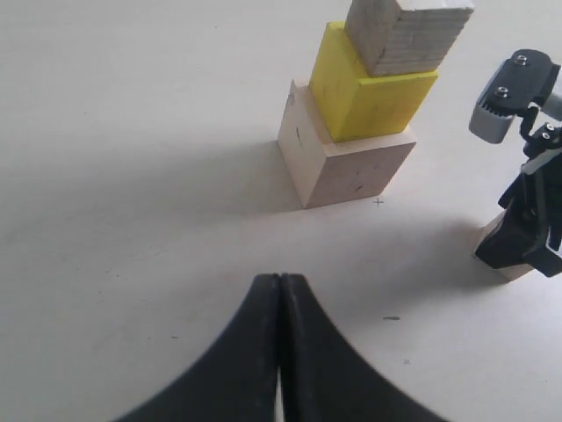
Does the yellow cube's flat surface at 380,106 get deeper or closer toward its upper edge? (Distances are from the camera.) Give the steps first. Normal (right, down, forward): (0.29, 0.85, -0.43)
Result: closer
